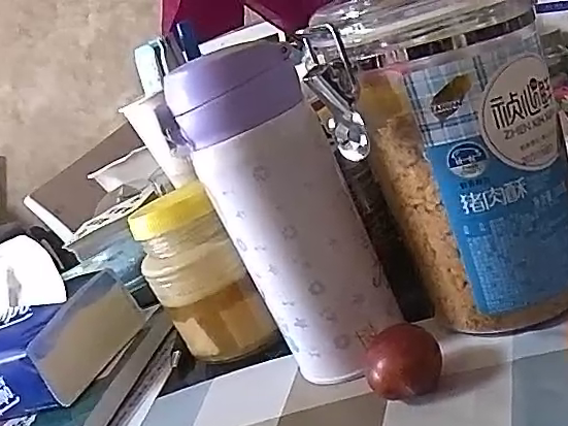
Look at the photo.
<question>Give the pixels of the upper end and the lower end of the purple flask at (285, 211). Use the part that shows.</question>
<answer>(210, 53) and (362, 373)</answer>
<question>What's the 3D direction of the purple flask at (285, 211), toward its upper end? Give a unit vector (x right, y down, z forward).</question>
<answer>(-0.41, -0.88, -0.24)</answer>
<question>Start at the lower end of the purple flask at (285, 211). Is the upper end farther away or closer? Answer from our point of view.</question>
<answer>Closer</answer>
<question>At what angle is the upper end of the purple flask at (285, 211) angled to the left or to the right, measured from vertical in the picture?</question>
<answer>25 degrees left</answer>
